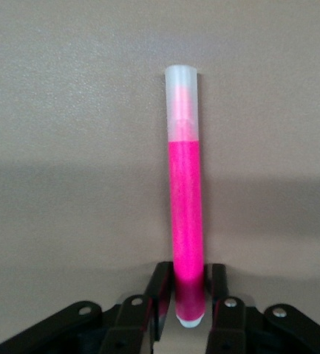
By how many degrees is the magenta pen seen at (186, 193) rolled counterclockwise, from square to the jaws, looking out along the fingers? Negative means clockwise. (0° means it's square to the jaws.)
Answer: 1
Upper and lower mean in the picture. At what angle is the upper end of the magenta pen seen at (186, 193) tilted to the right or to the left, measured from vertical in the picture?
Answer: To the left by 3 degrees.
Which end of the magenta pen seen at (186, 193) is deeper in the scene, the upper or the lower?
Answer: The lower end.
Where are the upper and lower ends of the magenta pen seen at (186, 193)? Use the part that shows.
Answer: (180, 65) and (192, 327)
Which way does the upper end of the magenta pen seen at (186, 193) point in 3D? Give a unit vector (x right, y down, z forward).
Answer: (-0.05, -0.99, -0.09)
